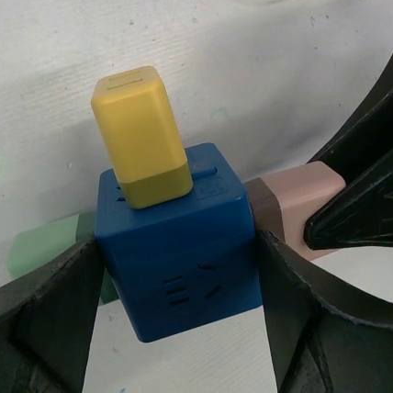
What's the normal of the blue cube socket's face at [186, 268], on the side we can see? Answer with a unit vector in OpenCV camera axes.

(0.18, 0.37, -0.91)

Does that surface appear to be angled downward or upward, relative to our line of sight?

Downward

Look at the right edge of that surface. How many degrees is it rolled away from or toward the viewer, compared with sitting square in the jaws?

Away from the viewer by 11°

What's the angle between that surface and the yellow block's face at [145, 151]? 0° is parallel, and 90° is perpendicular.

2°

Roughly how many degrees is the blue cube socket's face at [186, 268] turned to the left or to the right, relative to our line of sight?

To the right by 11°

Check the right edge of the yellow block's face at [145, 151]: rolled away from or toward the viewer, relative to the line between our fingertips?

Away from the viewer

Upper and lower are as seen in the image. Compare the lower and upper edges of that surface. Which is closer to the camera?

The upper edge

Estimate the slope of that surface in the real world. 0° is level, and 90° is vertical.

19°

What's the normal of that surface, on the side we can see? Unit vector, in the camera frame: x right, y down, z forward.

(0.21, 0.39, -0.90)

